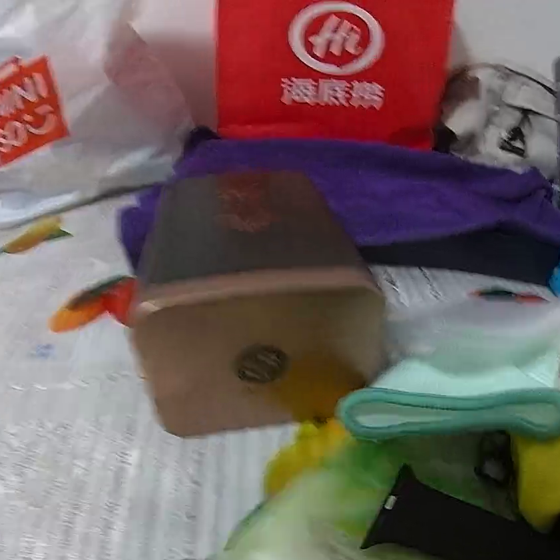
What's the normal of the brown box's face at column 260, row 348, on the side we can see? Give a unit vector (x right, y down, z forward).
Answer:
[0.15, 0.48, -0.86]
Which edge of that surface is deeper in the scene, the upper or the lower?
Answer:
the lower edge
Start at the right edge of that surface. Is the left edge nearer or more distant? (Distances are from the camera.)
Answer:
nearer
